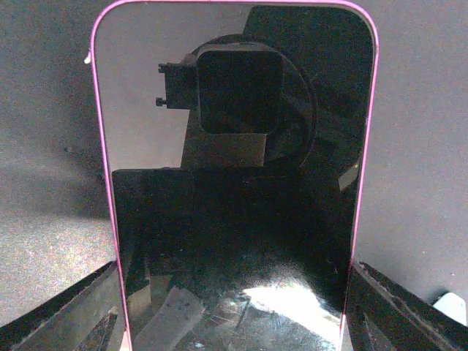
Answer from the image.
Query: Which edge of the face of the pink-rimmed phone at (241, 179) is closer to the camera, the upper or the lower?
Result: The upper edge.
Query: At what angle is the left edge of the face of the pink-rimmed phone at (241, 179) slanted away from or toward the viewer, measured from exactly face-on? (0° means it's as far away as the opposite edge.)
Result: Toward the viewer by 4°.
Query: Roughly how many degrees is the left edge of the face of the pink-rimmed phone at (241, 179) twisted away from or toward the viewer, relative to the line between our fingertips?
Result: Toward the viewer by 3°.
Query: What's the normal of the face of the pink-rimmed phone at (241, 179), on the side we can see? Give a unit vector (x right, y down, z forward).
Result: [0.04, 0.19, -0.98]
